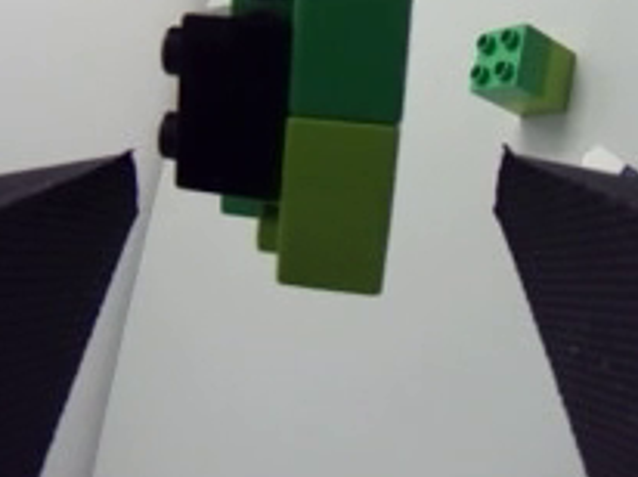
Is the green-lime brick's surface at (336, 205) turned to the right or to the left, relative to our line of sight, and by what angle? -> 2 degrees to the left
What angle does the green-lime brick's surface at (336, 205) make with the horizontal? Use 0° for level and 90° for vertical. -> 65 degrees
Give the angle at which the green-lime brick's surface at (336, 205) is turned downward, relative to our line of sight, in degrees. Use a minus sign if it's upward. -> 22
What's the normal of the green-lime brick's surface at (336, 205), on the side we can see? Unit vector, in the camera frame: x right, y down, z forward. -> x=-0.06, y=0.41, z=-0.91
